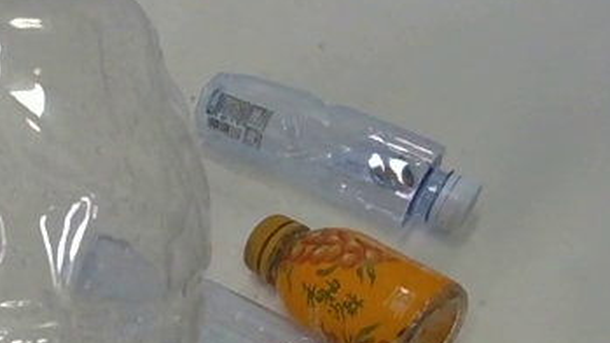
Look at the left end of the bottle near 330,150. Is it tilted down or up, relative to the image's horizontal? Up.
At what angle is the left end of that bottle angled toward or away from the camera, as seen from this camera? Away by 8 degrees.
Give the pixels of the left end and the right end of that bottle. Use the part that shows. 198,97 and 472,208
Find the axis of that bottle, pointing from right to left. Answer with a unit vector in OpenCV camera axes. [-0.90, -0.41, 0.14]
